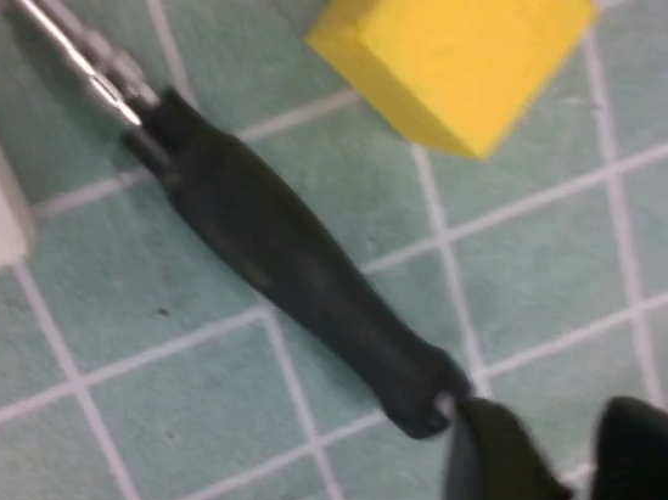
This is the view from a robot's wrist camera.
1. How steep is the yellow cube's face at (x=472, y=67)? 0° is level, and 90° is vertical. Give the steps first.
Normal (right, down, forward): x=0.28, y=0.19, z=-0.94
Up: x=0.29, y=0.21, z=-0.93
Result: 1°.
